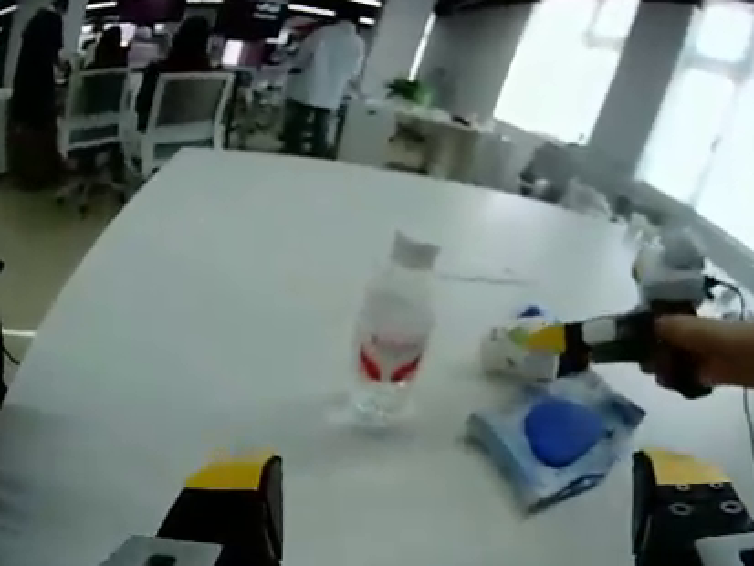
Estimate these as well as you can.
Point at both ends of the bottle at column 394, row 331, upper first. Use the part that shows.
column 417, row 237 and column 373, row 426
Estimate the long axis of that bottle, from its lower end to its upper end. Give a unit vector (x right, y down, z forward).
[0.19, -0.90, -0.38]
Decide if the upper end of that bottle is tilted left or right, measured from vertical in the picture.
right
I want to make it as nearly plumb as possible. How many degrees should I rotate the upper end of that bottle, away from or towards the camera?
turn it towards the camera by 8 deg
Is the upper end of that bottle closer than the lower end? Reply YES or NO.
YES
